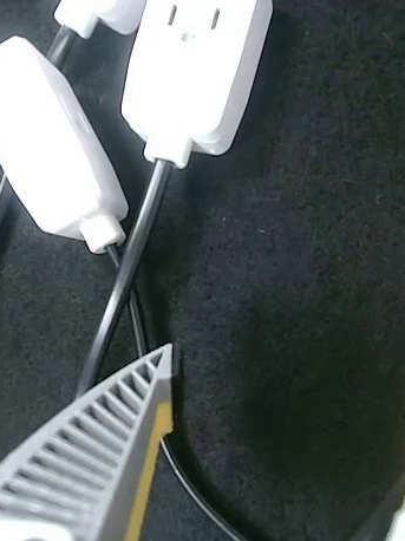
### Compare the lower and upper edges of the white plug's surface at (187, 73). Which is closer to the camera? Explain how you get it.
Normal (right, down, forward): [-0.24, -0.09, -0.97]
Result: lower

